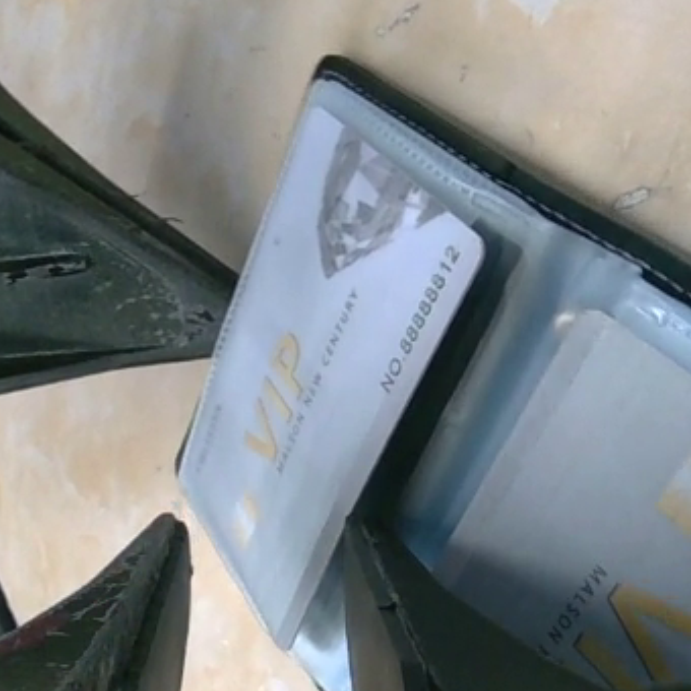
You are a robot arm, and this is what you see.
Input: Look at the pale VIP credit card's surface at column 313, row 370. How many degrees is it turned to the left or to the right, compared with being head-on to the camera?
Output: to the left by 51 degrees
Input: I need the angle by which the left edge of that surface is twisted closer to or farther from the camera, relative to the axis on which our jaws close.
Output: farther from the camera by 53 degrees
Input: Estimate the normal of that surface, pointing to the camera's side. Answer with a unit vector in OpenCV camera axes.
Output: [-0.76, -0.07, -0.65]
